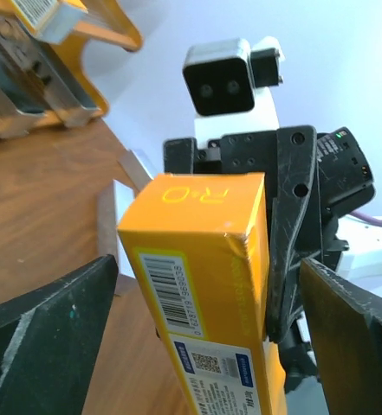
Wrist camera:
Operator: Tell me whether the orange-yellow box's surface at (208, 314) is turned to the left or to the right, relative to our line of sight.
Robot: to the left
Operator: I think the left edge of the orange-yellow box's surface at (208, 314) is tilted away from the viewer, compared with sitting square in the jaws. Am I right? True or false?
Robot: true
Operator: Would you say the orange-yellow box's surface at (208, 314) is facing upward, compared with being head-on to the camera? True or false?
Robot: false
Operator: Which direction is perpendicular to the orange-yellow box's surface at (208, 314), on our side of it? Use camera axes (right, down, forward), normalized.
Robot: (-0.33, 0.54, -0.77)
